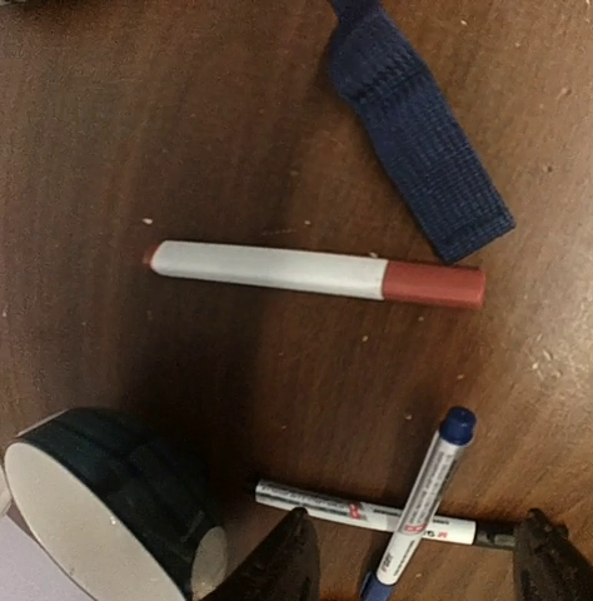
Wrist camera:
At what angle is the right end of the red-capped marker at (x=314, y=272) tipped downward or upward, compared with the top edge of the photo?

Down by 6°

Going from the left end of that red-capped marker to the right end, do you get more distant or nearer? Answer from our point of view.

Nearer

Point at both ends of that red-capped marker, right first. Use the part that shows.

(x=484, y=293) and (x=144, y=255)

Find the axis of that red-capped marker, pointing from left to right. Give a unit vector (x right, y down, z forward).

[0.92, 0.12, -0.37]

